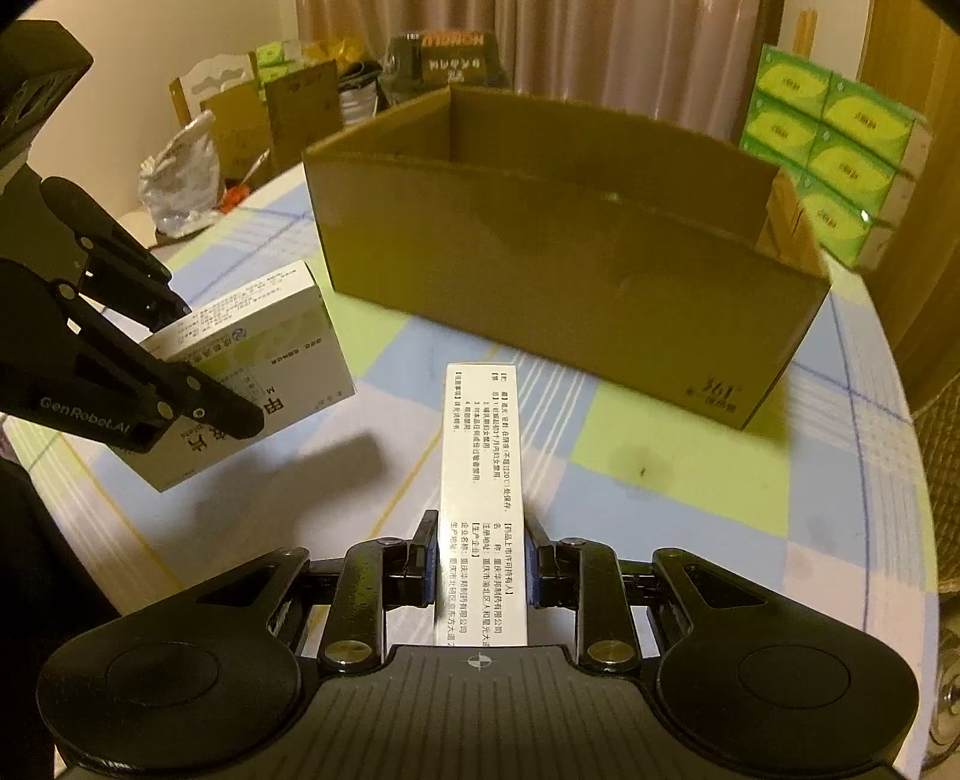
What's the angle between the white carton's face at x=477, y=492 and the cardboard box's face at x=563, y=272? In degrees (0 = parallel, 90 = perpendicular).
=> 88°
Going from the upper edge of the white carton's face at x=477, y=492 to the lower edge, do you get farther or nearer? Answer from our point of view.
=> nearer
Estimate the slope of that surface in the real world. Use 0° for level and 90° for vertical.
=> 3°
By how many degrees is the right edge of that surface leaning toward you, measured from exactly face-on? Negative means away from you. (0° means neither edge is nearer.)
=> 1
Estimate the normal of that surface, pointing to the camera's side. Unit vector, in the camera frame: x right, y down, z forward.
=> [0.00, -0.61, -0.79]
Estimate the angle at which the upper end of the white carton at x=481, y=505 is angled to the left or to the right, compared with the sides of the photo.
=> 0°
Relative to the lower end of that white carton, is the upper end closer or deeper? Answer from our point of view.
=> deeper
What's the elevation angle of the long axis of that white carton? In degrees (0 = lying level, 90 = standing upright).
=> 3°
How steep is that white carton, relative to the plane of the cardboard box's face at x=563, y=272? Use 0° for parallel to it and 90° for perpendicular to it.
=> 65°
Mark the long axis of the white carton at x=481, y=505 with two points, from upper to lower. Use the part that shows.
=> x=482, y=363 and x=480, y=646
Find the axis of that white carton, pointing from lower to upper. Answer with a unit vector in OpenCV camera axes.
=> [0.01, -0.79, 0.61]
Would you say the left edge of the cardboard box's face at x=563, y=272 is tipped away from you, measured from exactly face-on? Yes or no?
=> yes
